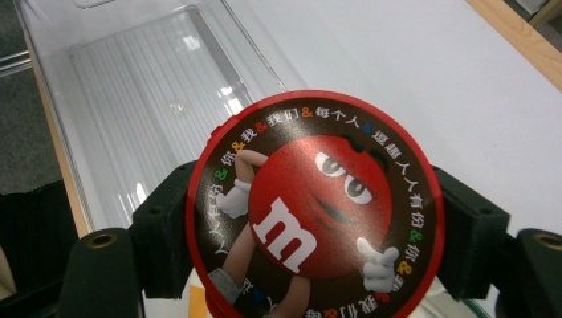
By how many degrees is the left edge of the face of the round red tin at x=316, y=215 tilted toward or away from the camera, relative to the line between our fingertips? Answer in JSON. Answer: {"direction": "away", "degrees": 3}
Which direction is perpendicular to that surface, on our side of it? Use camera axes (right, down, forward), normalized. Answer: (-0.04, -0.17, -0.98)
